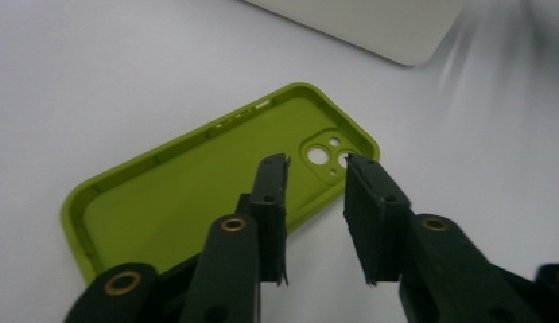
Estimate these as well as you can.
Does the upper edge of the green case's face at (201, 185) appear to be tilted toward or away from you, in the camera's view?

away from me

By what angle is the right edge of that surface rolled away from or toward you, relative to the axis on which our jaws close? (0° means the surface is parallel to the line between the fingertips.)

5 degrees away from me

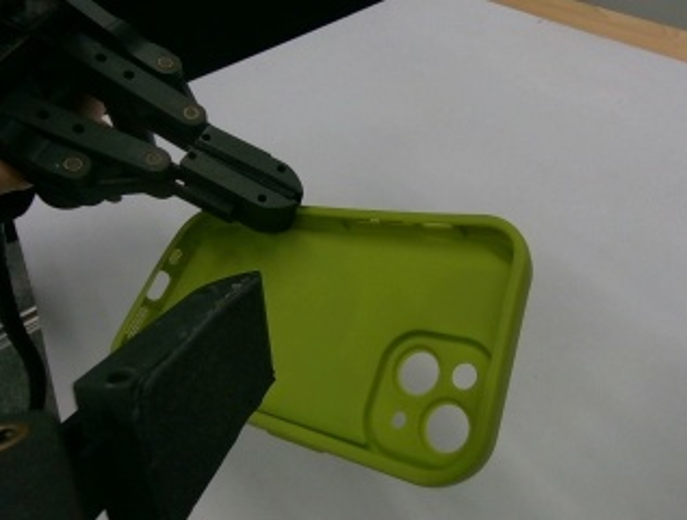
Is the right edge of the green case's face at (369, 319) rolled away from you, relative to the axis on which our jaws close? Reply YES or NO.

NO

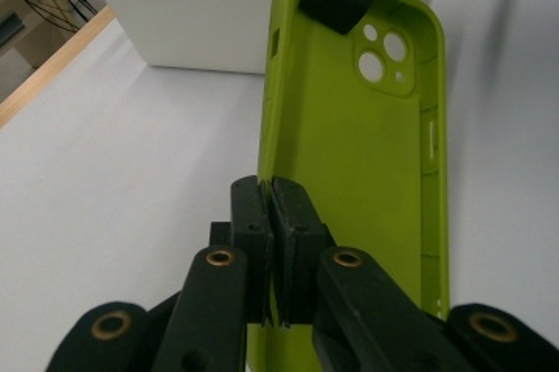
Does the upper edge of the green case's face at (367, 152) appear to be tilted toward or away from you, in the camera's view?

away from me

